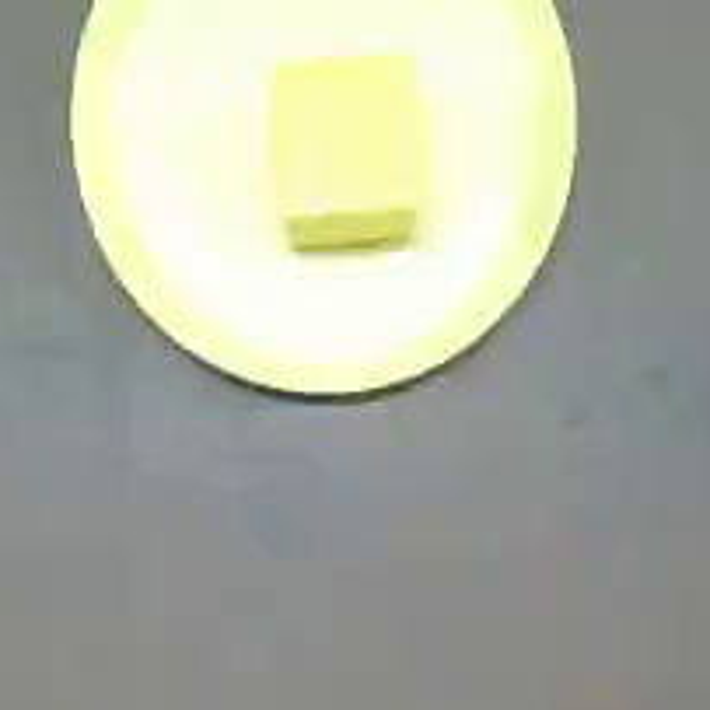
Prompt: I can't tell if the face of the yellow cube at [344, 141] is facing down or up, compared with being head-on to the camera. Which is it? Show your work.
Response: Normal (right, down, forward): [-0.01, -0.09, -1.00]
Result: Up.

